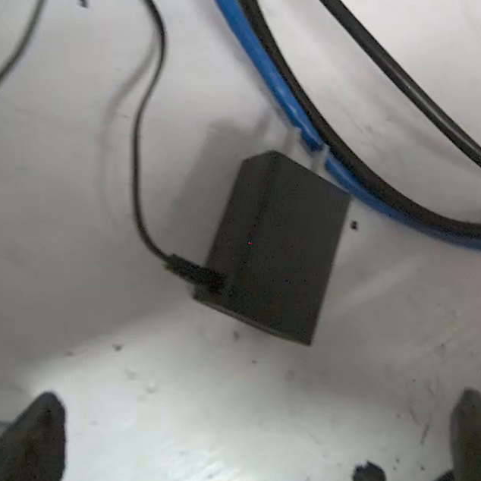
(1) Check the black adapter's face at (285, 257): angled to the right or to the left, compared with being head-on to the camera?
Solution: Right
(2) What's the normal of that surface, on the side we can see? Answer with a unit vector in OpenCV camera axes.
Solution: (0.44, -0.01, -0.90)
